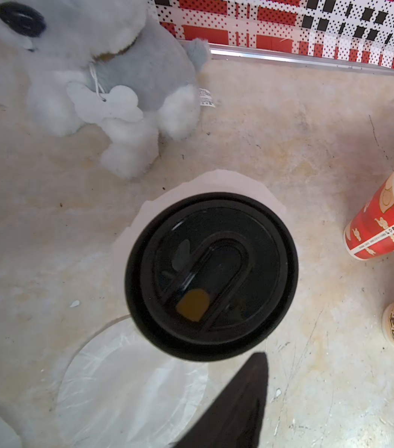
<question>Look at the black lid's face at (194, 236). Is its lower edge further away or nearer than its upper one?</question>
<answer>Nearer.</answer>
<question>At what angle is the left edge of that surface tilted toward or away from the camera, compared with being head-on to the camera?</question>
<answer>5° away.</answer>
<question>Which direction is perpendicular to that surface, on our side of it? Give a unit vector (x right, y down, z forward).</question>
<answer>(-0.07, -0.27, -0.96)</answer>
